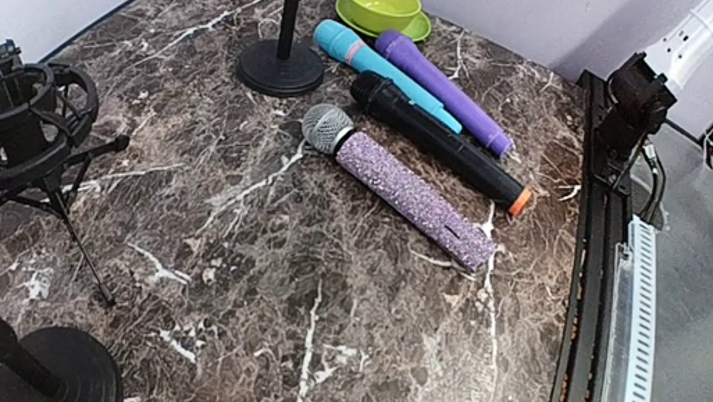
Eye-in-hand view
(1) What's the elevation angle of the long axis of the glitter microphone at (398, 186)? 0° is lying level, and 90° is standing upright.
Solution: 2 degrees
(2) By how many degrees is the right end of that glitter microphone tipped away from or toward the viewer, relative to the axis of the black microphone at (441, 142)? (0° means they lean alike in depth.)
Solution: toward by 2 degrees
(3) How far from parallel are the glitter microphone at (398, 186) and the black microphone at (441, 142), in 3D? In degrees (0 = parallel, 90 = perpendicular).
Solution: 3 degrees
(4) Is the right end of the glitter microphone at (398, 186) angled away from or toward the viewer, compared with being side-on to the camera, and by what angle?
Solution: toward by 12 degrees
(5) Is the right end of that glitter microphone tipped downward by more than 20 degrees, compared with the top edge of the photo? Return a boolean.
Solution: true
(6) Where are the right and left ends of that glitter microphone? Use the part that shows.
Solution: (487, 260) and (306, 114)
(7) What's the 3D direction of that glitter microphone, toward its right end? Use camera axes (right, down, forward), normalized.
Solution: [0.75, 0.62, -0.24]
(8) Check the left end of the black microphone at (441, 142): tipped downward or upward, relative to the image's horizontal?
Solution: up
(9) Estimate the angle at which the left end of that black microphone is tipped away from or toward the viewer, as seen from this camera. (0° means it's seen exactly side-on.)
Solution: away by 8 degrees
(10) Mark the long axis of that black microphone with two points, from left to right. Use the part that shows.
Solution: (355, 80) and (524, 207)
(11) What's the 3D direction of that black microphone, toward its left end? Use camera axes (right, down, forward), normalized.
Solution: [-0.77, -0.61, 0.20]
